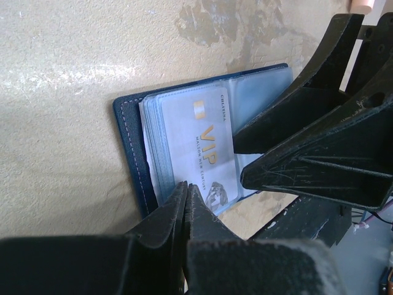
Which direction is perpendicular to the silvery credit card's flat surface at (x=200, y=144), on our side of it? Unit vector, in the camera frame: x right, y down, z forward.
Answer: [0.63, 0.13, -0.77]
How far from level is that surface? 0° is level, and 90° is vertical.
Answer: 3°
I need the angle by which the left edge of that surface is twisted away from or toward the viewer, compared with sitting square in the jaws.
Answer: toward the viewer by 39°
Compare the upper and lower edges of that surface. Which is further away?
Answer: the lower edge
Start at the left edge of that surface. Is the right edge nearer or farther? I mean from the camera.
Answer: farther
